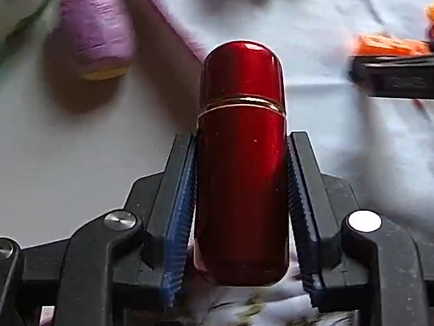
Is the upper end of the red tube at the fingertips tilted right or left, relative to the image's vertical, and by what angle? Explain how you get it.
Ends: upper [238, 41]; lower [244, 285]
Result: 1° left
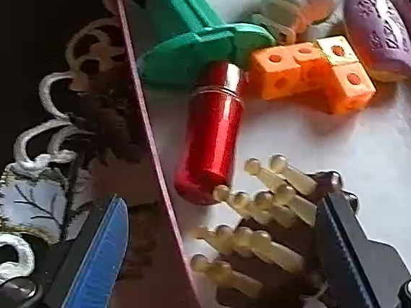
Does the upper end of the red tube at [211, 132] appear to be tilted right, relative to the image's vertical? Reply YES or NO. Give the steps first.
Ends: upper [225, 61]; lower [196, 204]
Result: YES
